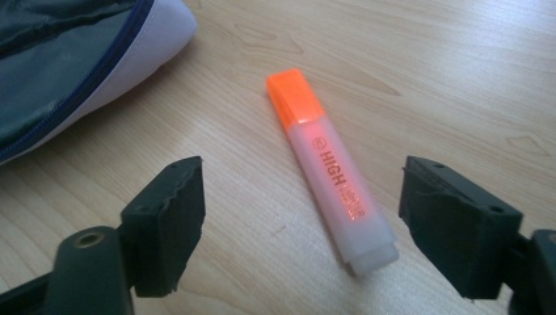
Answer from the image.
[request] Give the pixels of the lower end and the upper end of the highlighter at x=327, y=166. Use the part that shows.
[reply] x=376, y=270 and x=282, y=70
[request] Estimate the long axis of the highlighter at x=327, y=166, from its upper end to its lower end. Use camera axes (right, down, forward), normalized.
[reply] [0.31, 0.82, -0.49]
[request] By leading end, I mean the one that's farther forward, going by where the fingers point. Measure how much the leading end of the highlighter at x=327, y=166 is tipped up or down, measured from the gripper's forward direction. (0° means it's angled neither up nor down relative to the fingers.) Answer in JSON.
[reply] {"direction": "up", "degrees": 41}
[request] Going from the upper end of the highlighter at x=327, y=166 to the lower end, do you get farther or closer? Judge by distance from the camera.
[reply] Closer.
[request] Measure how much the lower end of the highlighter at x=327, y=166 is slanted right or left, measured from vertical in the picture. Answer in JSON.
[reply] {"direction": "right", "degrees": 25}
